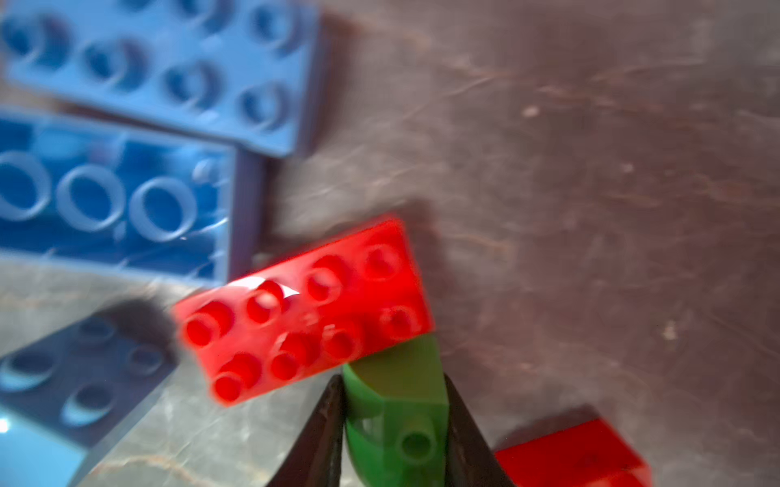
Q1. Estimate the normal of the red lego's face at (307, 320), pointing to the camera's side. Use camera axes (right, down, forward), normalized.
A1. x=0.09, y=0.18, z=-0.98

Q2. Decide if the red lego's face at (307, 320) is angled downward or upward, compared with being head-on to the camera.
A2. down

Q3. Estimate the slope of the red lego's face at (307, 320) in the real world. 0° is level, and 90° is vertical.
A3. 2°

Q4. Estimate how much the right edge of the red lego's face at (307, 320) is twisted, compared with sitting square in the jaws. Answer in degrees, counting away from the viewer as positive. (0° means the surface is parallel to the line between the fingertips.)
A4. 4

